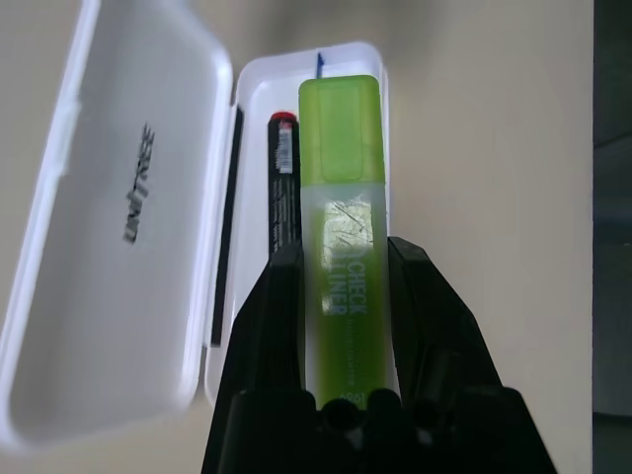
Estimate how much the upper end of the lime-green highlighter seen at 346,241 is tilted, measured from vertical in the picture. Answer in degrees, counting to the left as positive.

1

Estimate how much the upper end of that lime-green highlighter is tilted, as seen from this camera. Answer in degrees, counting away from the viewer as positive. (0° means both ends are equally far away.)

8

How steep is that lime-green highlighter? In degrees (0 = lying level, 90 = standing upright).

9°

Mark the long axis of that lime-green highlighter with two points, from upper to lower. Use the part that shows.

344,76 and 347,407

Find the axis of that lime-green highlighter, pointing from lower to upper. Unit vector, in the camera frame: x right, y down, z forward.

[0.00, -0.99, 0.12]

